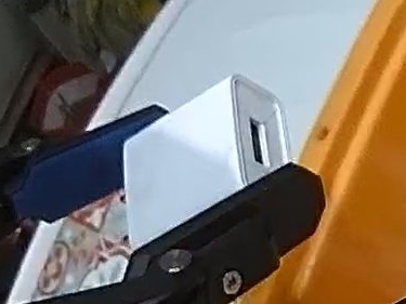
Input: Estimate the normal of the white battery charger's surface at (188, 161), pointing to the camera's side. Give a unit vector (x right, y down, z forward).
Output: x=-0.71, y=-0.29, z=-0.65
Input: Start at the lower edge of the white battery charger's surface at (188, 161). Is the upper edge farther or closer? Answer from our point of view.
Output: farther
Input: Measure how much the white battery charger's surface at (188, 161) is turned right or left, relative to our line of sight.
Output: 48° left
